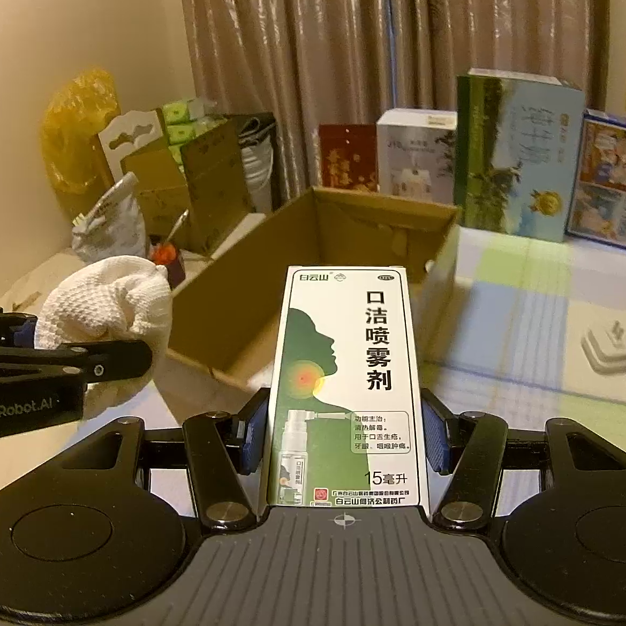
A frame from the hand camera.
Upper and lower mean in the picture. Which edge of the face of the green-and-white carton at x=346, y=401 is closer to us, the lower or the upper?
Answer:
the lower edge
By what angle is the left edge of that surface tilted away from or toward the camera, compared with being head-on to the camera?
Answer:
1 deg away from the camera
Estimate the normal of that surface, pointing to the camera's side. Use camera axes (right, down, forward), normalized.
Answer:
(-0.08, -0.67, -0.74)
